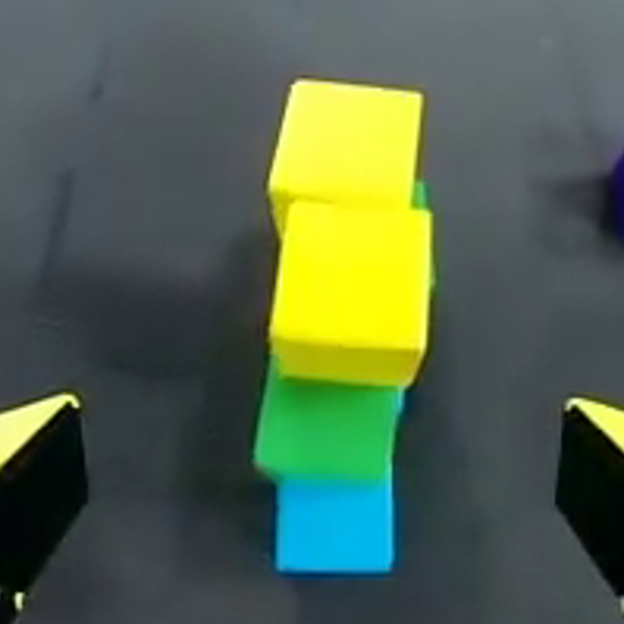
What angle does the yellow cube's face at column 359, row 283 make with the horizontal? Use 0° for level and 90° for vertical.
1 deg
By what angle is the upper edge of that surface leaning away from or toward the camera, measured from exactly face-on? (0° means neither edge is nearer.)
Away from the camera by 22 deg
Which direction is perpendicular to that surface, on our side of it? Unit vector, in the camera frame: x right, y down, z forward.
[-0.04, -0.34, -0.94]
